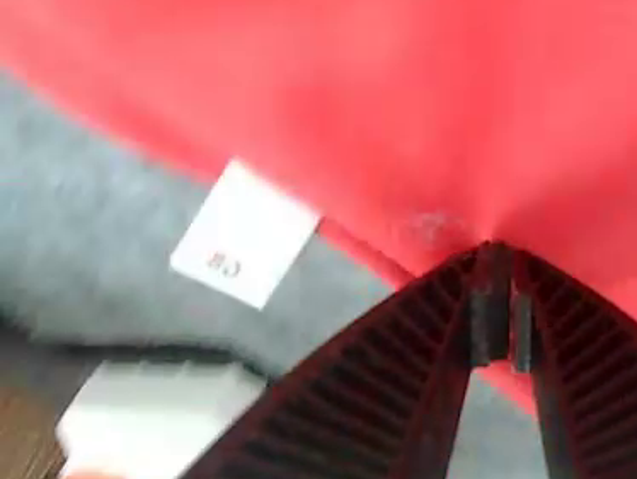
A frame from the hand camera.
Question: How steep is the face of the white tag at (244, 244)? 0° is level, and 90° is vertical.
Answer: 14 degrees

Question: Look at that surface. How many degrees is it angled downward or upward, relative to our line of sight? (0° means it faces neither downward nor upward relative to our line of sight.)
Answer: 39 degrees downward

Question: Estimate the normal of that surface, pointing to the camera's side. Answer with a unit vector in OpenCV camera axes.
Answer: [-0.27, 0.59, -0.76]

